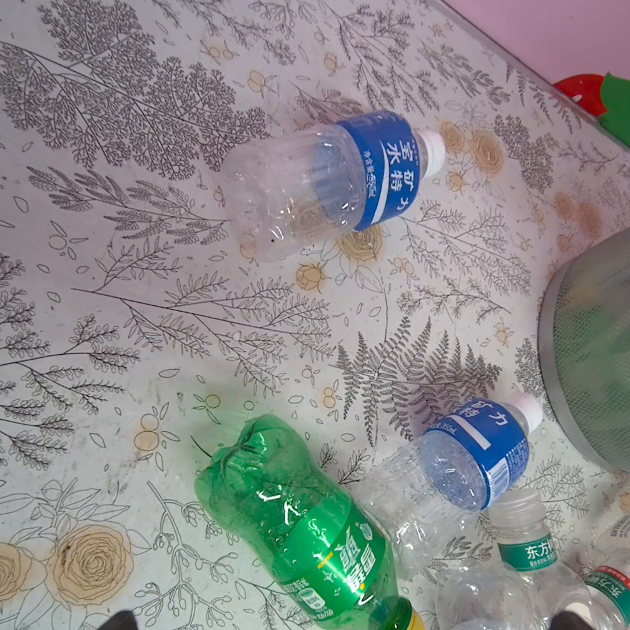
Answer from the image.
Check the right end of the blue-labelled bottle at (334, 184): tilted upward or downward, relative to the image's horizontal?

upward

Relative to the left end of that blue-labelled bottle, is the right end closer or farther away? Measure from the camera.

farther away

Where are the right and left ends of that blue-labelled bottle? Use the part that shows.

(442, 135) and (232, 230)

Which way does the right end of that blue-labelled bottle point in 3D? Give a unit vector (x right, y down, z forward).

(0.81, -0.44, 0.39)

